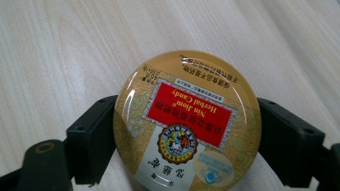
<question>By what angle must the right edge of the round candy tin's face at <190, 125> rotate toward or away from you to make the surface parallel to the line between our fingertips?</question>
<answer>0 deg.</answer>
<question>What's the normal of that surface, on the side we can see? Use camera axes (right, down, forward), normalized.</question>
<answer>(0.03, -0.15, -0.99)</answer>
